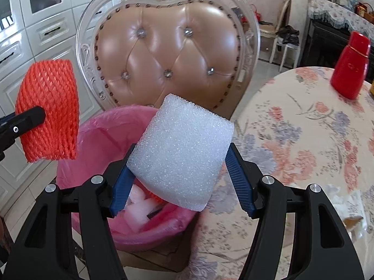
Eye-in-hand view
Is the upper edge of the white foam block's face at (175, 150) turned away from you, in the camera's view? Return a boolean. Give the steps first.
Normal (right, down, forward): [-0.09, -0.42, -0.90]
Result: true

